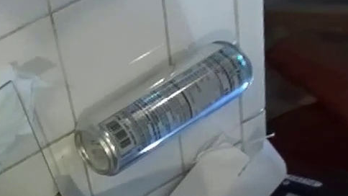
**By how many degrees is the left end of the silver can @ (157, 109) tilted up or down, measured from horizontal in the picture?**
32 deg down.

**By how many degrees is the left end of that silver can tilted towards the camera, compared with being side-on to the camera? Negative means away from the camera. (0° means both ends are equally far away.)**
32

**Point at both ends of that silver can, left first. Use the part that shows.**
(81, 156) and (245, 55)

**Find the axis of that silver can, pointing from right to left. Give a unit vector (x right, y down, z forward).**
x=-0.71, y=0.45, z=-0.54

